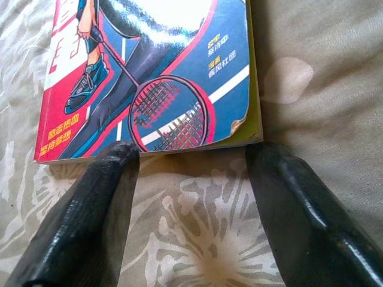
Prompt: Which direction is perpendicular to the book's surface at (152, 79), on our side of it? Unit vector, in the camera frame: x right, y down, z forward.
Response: [-0.55, -0.15, -0.82]

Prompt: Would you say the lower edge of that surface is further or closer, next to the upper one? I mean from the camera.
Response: Closer

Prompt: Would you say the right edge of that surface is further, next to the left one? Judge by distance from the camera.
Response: No

